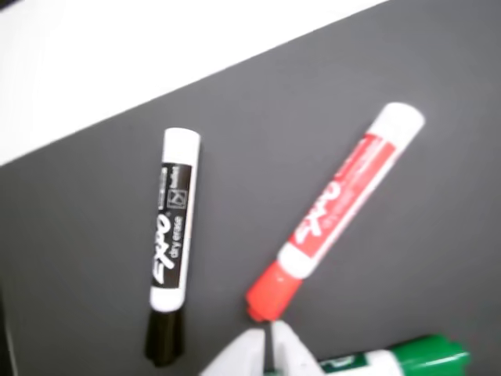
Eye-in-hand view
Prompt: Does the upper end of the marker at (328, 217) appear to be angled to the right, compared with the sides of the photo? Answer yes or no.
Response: Yes

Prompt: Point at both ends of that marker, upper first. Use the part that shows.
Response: (411, 107) and (253, 318)

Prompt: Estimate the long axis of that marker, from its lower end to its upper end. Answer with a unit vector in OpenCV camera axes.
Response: x=0.59, y=-0.80, z=-0.01

